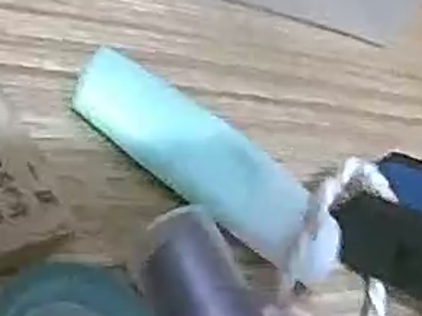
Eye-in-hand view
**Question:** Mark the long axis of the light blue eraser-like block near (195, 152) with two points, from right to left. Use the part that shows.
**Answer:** (304, 236) and (82, 72)

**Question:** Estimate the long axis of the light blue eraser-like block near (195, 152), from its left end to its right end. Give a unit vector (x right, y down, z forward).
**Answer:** (0.82, 0.56, 0.15)

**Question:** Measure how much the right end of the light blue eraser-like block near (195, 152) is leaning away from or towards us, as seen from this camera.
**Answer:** 7 deg away

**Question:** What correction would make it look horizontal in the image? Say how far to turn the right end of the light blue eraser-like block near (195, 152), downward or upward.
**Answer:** turn it 36 deg up

